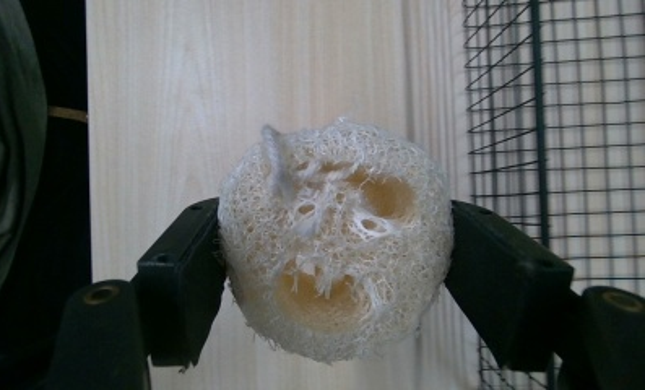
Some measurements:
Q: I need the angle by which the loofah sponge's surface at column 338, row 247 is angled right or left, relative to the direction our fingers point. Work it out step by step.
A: Normal (right, down, forward): (0.11, 0.15, -0.98)
Fingers: (-0.06, -0.31, 0.95)
Result: 2 degrees right.
